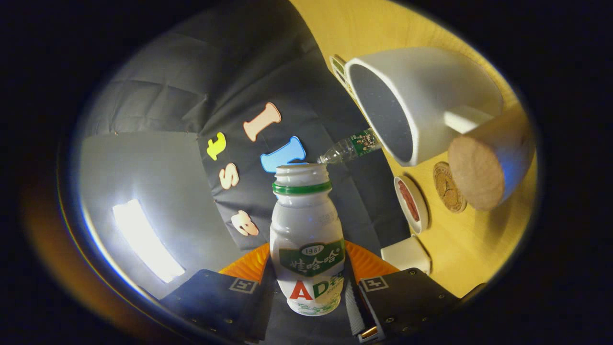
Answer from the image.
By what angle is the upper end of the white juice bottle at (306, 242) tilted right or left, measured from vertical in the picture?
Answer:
6° left.
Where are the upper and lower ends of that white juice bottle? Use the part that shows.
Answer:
(299, 164) and (314, 316)
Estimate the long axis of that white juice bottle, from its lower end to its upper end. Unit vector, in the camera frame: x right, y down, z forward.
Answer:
[-0.07, -0.99, 0.09]
